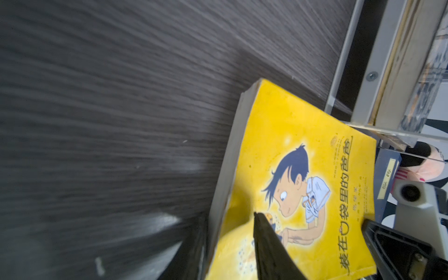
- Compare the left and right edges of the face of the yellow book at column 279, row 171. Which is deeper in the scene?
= Right
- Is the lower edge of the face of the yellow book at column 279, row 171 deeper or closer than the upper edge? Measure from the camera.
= Deeper
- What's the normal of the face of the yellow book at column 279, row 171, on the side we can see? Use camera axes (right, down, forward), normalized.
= (0.51, 0.17, -0.85)
